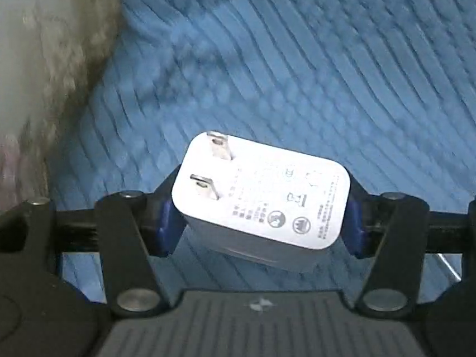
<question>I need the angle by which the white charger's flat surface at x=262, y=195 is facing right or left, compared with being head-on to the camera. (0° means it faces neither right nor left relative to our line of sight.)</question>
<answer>0°</answer>
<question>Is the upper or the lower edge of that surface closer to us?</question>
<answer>the lower edge</answer>
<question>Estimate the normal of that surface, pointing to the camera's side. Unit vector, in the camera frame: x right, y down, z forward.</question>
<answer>(-0.05, -0.35, -0.94)</answer>
